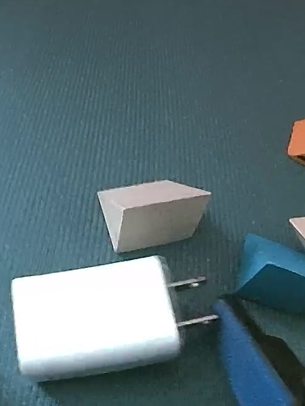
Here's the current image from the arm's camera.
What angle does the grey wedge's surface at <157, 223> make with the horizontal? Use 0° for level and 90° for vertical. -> 82°
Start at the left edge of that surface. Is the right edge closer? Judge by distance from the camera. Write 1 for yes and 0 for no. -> 0
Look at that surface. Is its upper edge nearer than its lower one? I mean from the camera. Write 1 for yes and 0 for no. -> 1
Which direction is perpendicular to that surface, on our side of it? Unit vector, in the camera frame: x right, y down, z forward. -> (0.37, 0.72, -0.60)
